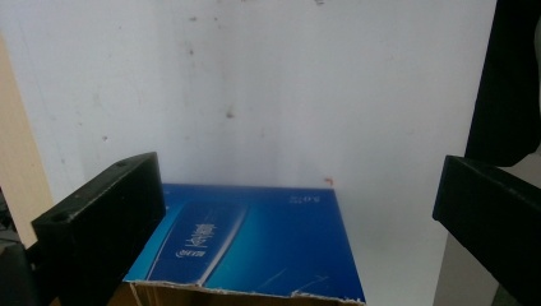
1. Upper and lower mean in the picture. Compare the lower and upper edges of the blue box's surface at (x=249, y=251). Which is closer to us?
the lower edge
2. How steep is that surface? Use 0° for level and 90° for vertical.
90 degrees
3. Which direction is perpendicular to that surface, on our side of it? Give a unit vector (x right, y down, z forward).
(0.01, -0.95, -0.31)
